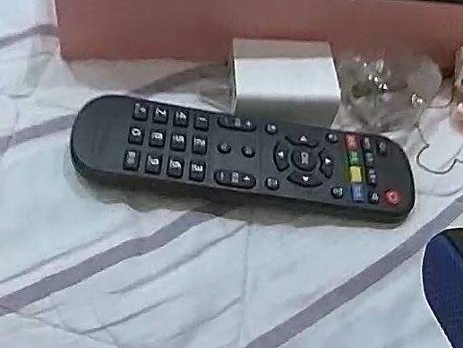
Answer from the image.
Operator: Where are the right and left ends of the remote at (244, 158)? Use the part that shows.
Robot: (416, 184) and (72, 127)
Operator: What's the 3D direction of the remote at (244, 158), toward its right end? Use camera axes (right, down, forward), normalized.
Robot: (0.98, 0.16, 0.13)
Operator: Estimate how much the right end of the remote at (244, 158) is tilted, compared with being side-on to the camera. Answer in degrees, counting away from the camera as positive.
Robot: 9
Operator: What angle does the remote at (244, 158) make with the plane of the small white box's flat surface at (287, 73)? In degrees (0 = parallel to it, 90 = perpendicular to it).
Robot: 5 degrees
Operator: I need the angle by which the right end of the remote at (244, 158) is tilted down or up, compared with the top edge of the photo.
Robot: 9 degrees down
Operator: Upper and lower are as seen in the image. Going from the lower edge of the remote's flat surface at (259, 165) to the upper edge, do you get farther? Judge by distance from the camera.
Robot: yep
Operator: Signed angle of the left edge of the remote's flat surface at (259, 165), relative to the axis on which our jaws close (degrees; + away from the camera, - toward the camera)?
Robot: -7
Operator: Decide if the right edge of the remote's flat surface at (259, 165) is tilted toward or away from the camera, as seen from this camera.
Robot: away
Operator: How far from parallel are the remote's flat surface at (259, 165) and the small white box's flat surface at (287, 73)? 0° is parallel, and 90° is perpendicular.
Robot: 6 degrees
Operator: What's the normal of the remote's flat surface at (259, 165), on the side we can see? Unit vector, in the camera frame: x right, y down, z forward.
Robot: (0.20, -0.54, -0.82)
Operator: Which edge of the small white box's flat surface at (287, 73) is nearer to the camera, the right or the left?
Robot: left
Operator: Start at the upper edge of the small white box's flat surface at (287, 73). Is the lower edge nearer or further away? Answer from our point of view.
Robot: nearer
